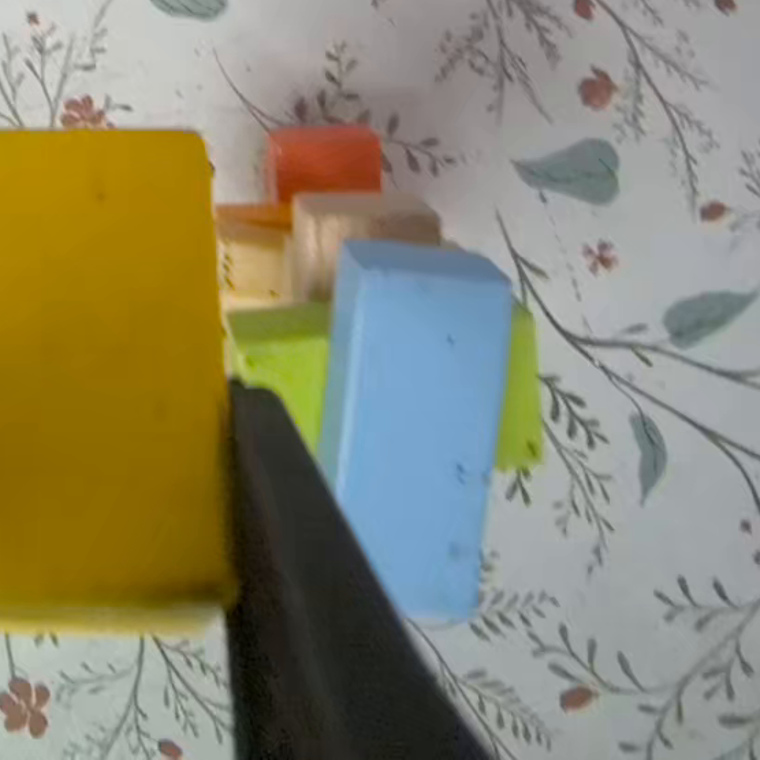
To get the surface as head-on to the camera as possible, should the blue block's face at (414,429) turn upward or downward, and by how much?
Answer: turn it up by 30 deg
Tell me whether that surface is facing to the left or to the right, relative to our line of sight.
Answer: right
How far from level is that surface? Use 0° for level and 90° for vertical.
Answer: 0 deg
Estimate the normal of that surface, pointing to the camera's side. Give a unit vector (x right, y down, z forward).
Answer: x=0.29, y=0.44, z=-0.85
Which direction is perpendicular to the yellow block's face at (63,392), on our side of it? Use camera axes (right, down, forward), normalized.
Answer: x=0.23, y=-0.30, z=-0.93
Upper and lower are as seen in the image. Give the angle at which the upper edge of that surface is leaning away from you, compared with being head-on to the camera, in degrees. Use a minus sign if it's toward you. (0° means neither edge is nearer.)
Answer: 16
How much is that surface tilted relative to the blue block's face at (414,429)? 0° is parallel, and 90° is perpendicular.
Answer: 44 deg
